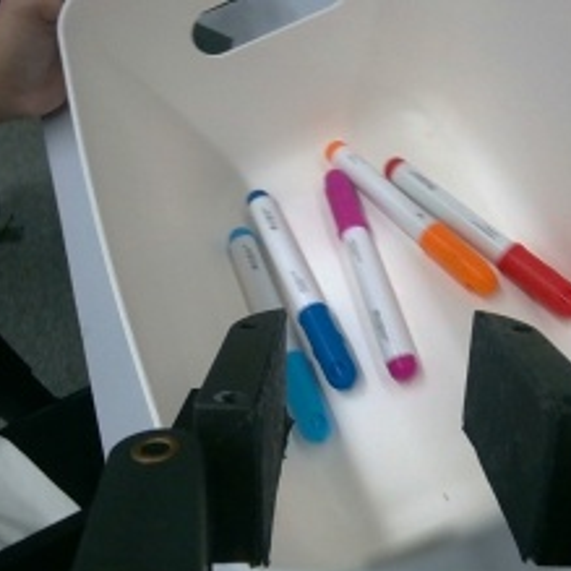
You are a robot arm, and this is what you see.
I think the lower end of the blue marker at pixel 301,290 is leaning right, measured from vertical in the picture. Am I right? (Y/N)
Y
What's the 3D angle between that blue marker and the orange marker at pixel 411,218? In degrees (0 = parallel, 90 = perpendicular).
15°
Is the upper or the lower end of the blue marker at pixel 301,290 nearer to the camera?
lower
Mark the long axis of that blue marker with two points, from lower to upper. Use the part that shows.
347,388 and 254,191
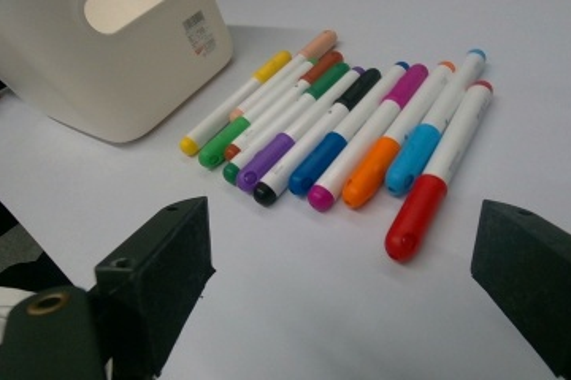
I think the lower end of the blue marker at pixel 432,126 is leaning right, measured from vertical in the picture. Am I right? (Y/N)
N
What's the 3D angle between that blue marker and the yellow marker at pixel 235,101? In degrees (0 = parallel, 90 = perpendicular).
7°
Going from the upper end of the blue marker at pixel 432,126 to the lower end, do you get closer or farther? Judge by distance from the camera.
closer
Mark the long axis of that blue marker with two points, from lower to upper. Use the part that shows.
389,191 and 481,50
